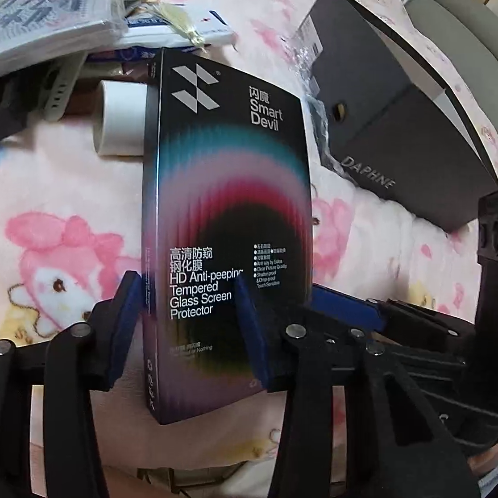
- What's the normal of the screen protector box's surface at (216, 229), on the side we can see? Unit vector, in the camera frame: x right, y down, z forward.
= [0.63, 0.01, -0.77]
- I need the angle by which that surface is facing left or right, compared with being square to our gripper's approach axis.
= 27° right
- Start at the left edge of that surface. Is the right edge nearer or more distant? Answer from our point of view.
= More distant
